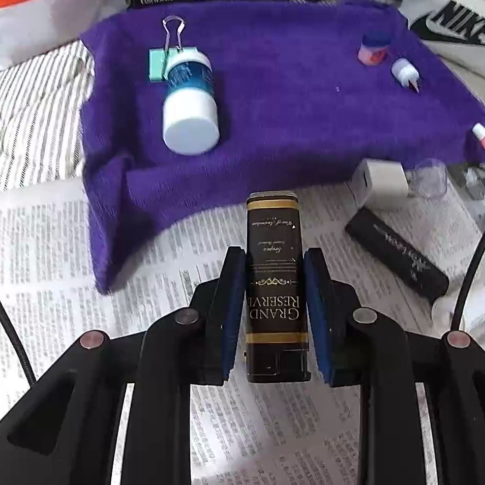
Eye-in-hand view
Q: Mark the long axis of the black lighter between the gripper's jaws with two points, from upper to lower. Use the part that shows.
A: x=273, y=190 and x=278, y=383
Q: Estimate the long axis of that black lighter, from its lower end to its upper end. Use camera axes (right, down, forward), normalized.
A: [0.02, -0.94, 0.34]
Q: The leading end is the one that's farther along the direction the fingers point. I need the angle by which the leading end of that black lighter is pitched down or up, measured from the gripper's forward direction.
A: Up by 43°.
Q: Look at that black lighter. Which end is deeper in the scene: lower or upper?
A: The upper end.
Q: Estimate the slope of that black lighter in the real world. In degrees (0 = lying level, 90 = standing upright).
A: 3°.
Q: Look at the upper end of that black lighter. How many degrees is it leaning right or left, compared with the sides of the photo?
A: Left by 2°.
